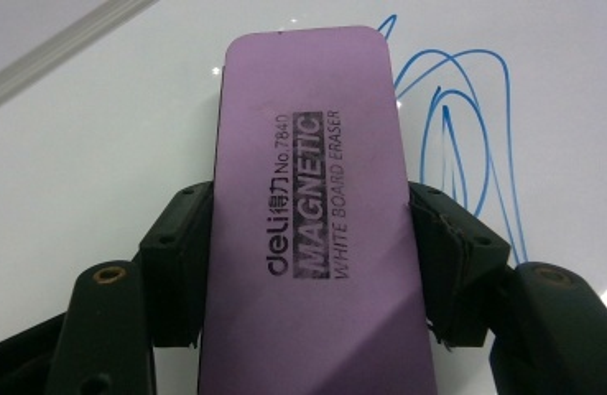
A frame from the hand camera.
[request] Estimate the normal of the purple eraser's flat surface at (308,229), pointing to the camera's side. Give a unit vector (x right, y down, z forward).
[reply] [0.00, -0.35, -0.94]
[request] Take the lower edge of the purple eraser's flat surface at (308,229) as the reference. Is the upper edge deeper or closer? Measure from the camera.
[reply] Deeper
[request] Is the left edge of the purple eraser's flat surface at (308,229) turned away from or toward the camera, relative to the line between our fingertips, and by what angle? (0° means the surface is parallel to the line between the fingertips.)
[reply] 5° away
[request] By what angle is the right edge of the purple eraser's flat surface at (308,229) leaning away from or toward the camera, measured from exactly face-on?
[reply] 1° away
